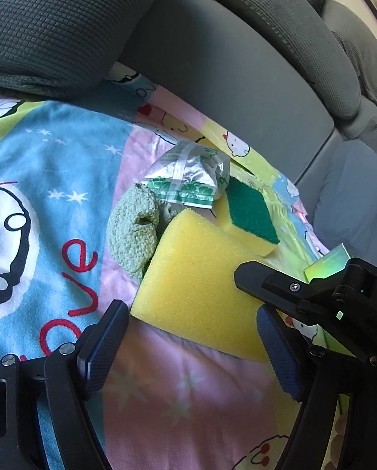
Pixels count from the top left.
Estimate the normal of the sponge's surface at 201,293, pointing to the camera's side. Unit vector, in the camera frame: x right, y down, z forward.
(0.31, -0.14, -0.94)

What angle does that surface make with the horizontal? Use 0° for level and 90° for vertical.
39 degrees

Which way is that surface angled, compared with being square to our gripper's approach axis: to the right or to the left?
to the right

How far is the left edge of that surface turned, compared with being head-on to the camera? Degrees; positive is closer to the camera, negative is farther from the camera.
21

